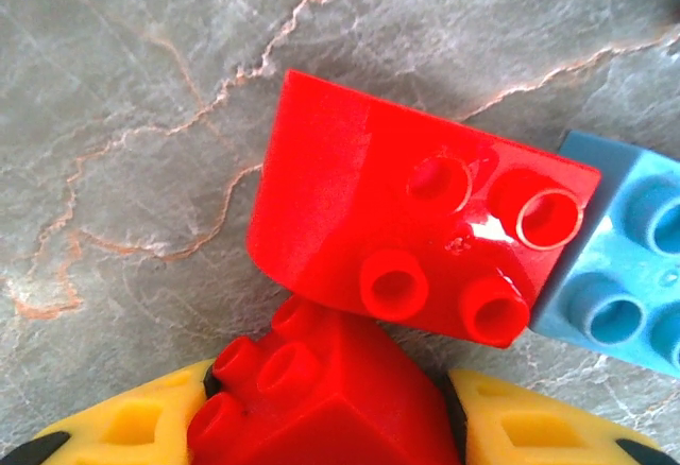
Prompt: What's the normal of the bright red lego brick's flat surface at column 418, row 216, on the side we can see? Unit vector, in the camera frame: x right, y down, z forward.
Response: (-0.01, 0.33, -0.94)

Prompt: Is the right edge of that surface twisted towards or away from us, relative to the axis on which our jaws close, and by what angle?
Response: 0°.

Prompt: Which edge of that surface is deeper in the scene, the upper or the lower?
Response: The lower edge.

